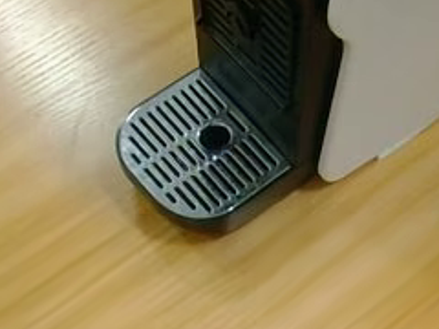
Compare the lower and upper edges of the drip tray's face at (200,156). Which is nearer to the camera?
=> Lower
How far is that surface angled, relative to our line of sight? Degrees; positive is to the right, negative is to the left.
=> -2
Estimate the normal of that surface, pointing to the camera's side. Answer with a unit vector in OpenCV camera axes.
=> (0.01, -0.61, -0.79)
